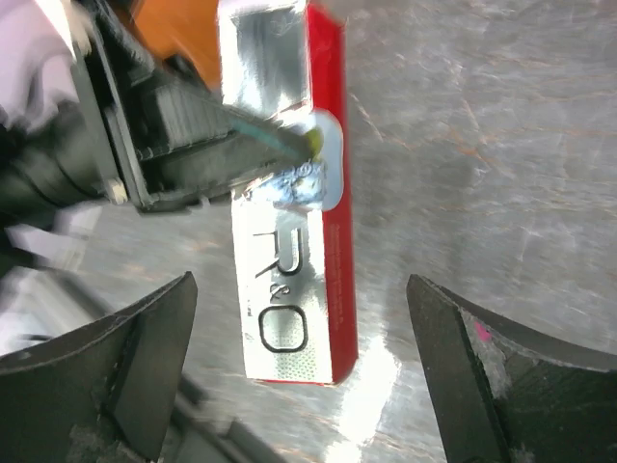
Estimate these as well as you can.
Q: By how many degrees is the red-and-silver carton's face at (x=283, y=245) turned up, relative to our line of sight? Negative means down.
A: -3
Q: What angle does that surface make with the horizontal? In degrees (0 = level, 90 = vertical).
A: 18 degrees
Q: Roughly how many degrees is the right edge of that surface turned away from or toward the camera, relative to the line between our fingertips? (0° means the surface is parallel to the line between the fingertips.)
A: toward by 21 degrees
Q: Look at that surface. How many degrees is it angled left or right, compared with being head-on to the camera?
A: left by 25 degrees
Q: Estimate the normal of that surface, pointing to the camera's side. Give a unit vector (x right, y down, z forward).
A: [-0.35, 0.01, -0.93]
